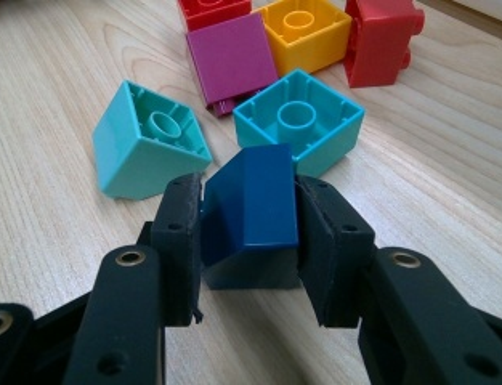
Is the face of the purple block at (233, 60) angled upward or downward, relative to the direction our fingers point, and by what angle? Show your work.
Normal (right, down, forward): x=0.18, y=0.14, z=-0.97
Fingers: x=-0.09, y=-0.31, z=0.95
Result: 10° up

